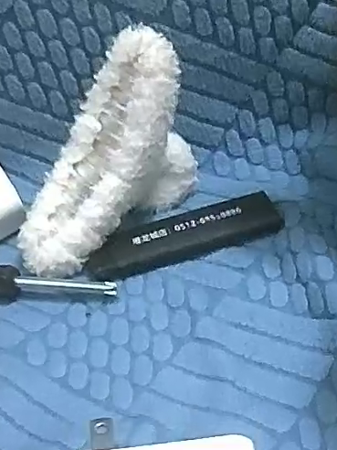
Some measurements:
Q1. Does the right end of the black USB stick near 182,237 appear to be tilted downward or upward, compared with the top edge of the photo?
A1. Upward

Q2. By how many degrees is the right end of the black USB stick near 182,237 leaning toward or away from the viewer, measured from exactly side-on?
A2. 5 degrees away from the viewer

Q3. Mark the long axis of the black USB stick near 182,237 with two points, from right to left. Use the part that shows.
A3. 279,208 and 85,267

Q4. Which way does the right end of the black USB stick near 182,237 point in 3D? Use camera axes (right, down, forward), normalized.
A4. [0.95, -0.29, 0.07]

